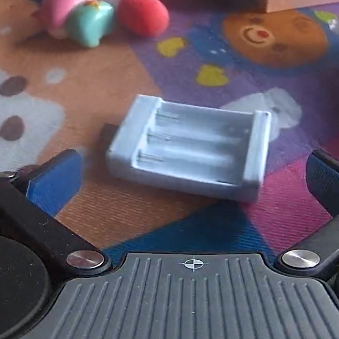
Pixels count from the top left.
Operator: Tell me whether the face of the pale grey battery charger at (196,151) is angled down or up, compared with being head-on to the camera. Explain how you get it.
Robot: Normal (right, down, forward): (-0.10, -0.53, -0.84)
Result: up
